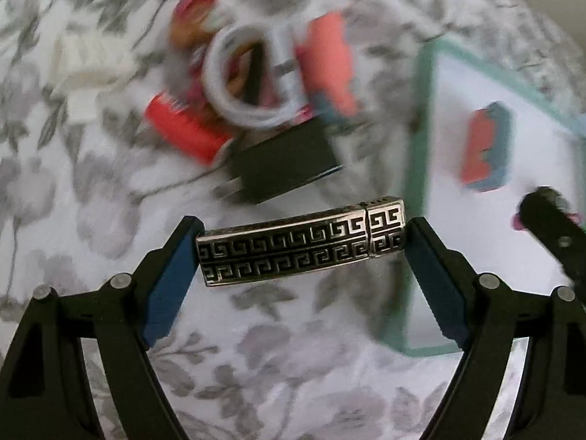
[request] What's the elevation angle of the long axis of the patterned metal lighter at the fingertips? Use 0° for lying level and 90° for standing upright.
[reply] 11 degrees
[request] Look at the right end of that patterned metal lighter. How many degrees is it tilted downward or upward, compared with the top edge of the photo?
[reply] up by 12 degrees
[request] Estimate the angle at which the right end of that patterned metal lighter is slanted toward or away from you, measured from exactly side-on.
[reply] away by 3 degrees
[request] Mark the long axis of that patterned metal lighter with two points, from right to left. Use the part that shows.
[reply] column 407, row 218 and column 198, row 262
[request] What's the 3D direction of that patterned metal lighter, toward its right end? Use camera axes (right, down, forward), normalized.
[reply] (0.98, -0.20, 0.03)
